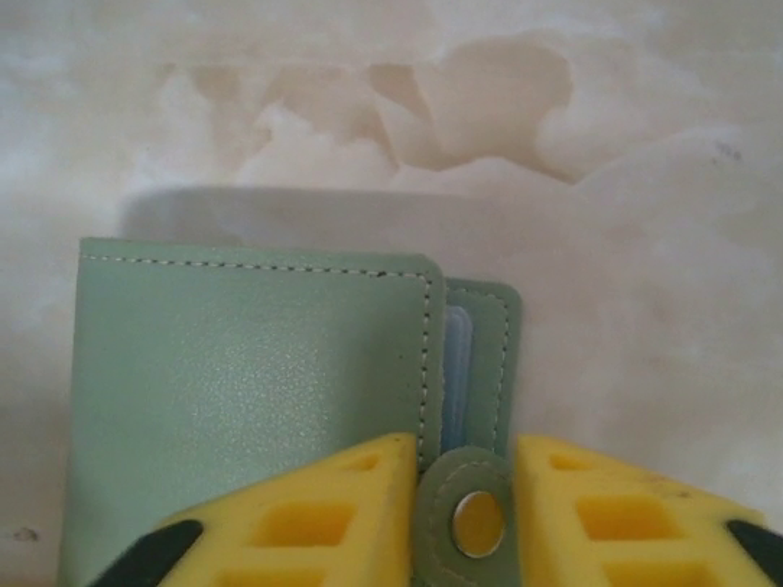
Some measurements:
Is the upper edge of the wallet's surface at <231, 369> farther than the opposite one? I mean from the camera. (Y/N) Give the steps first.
Normal (right, down, forward): (-0.23, 0.12, -0.96)
Result: N

